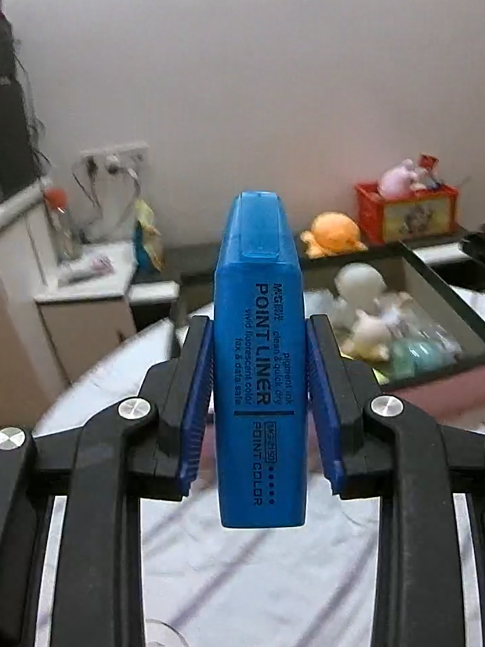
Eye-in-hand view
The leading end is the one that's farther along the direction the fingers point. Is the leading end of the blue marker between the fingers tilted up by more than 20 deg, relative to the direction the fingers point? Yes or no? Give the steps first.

Ends: upper x=263, y=192; lower x=260, y=528
Axis, lower to upper (right, down, forward): [0.02, -0.96, 0.27]
Fingers: [0.02, -0.49, 0.87]
Result: yes

